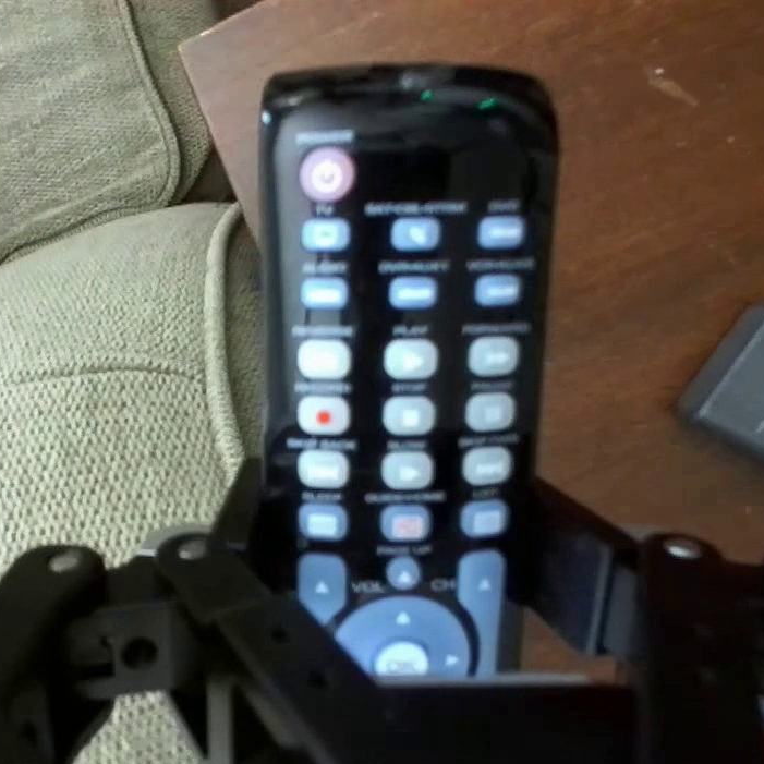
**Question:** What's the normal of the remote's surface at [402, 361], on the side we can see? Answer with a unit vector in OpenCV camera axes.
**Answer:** (0.12, 0.24, -0.96)

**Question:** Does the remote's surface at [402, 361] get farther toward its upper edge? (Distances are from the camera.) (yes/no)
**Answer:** No.

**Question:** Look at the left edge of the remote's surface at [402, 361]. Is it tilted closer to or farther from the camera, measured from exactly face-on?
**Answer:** Closer to the camera.

